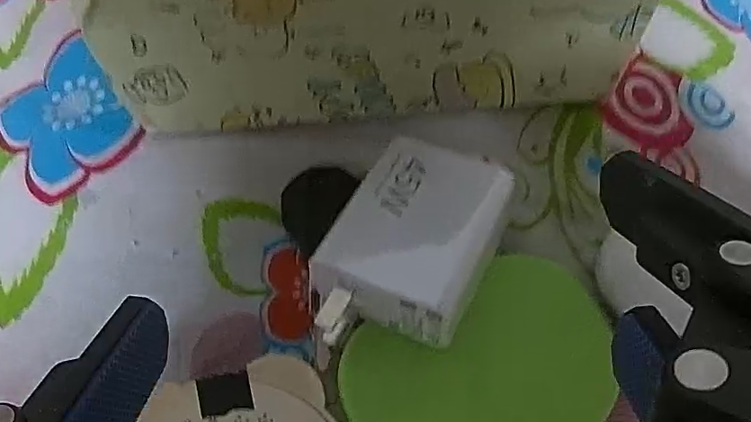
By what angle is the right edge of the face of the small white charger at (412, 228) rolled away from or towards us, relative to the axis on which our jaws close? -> 3 degrees towards us
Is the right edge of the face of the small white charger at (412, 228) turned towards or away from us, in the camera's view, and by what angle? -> 0 degrees
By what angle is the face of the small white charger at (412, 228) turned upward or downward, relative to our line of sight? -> 33 degrees upward
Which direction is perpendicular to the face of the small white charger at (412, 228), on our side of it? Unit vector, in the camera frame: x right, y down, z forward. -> [-0.06, -0.56, -0.82]
